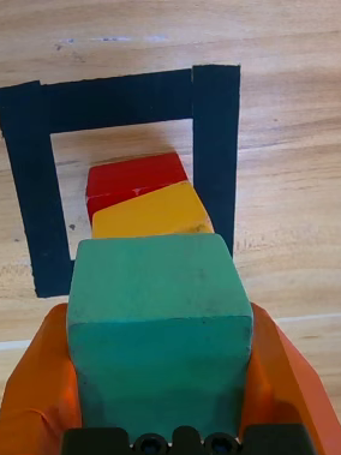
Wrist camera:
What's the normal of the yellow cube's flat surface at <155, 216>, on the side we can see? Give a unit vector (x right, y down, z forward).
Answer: [-0.19, -0.83, -0.52]
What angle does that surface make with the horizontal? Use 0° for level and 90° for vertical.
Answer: 83 degrees
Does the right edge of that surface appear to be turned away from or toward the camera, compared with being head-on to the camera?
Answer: toward the camera
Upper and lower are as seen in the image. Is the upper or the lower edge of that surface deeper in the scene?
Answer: the upper edge
